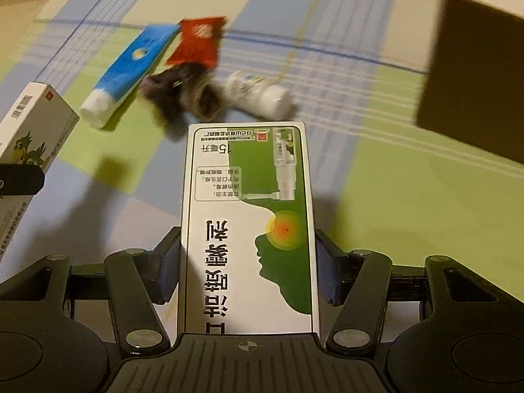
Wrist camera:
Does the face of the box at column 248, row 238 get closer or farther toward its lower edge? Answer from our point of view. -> closer
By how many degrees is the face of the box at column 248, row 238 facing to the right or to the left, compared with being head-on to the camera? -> 3 deg to the left
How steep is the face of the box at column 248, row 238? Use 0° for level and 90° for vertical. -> 9 deg
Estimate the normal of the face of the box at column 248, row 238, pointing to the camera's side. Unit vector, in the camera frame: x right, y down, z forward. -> [-0.01, -0.35, -0.94]
